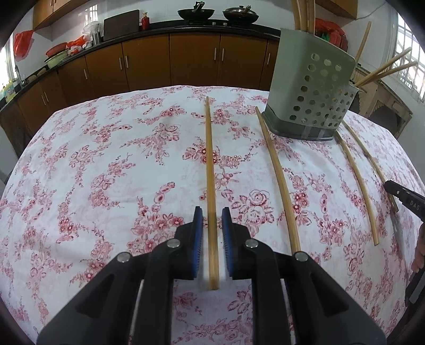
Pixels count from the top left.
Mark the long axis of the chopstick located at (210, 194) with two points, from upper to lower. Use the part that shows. (207, 96) and (214, 290)
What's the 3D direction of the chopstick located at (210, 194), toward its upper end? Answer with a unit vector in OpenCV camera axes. [-0.04, -0.77, 0.63]
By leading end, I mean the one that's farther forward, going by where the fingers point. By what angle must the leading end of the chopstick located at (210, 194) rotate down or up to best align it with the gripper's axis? turn it 36 degrees down
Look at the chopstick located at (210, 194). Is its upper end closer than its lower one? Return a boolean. false
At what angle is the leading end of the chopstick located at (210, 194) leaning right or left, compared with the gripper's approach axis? 2 degrees left
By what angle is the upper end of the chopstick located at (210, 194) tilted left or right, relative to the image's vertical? 2 degrees left
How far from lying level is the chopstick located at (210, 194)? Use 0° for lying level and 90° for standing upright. 0 degrees
